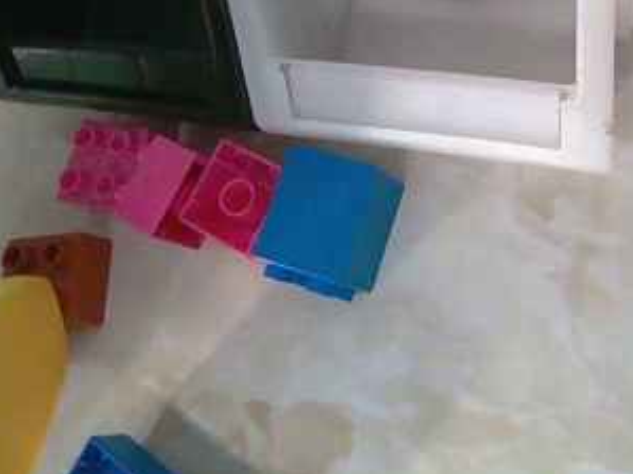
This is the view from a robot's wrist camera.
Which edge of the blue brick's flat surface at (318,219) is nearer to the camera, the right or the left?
right
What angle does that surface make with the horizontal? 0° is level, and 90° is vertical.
0 deg
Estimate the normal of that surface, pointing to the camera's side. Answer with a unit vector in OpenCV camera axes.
[-0.39, -0.16, -0.91]
